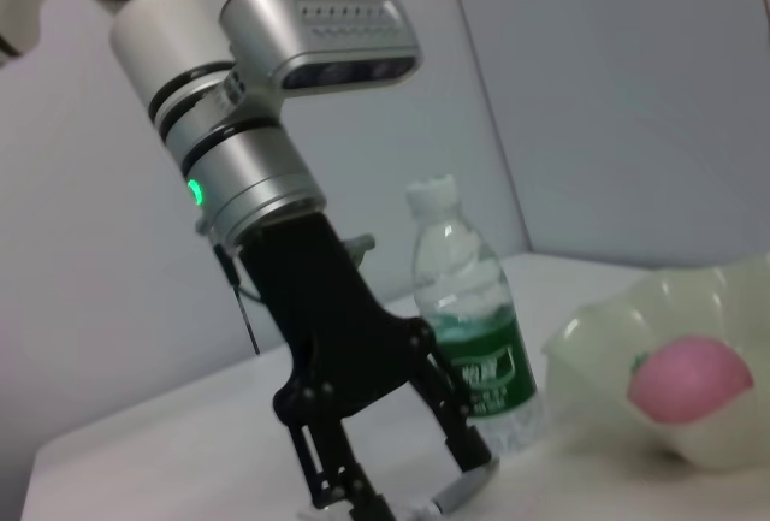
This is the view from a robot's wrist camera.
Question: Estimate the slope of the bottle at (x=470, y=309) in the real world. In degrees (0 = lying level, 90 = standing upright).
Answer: 81°.

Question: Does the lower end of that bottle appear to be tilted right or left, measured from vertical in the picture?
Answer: Right.

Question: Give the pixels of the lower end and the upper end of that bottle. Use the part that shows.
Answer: (x=521, y=446) and (x=423, y=180)

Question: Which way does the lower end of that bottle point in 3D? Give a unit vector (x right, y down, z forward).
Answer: x=0.35, y=0.94, z=0.05

